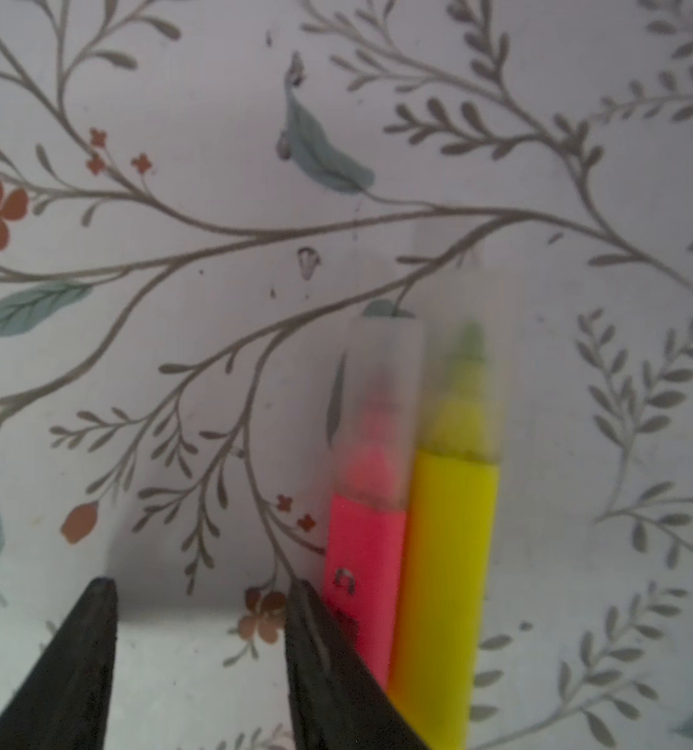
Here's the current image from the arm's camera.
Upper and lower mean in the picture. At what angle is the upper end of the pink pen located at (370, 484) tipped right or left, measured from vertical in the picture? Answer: 6° right.
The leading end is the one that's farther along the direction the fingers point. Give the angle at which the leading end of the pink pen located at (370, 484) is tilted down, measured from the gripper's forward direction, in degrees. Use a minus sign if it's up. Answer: -52
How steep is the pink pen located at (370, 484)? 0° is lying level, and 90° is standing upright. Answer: 15°.
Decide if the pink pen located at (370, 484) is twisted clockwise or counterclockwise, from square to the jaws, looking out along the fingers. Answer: Clockwise.
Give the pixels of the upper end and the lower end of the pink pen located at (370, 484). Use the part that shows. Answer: (387, 317) and (351, 675)
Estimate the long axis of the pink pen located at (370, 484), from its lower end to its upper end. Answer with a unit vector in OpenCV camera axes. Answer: x=0.11, y=-0.97, z=0.22
